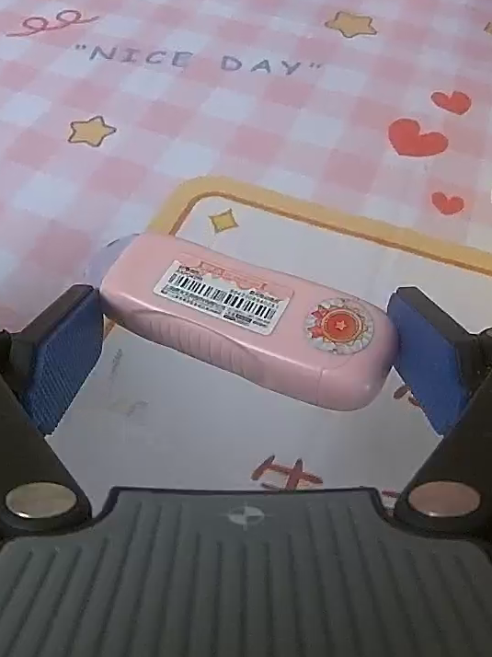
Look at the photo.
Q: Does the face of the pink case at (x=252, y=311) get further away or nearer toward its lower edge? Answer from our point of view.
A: Nearer
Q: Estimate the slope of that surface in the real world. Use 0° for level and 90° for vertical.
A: 6°
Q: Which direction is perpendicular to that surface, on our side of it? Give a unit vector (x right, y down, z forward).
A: (-0.06, -0.55, -0.83)
